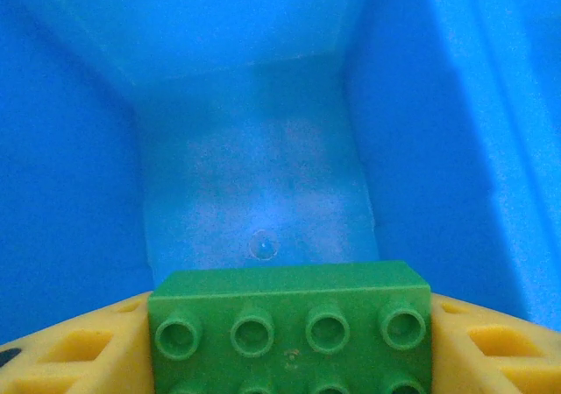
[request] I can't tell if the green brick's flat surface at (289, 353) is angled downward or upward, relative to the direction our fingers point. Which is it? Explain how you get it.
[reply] Normal (right, down, forward): [-0.03, 0.10, -0.99]
Fingers: [0.02, -0.46, 0.89]
Result: upward
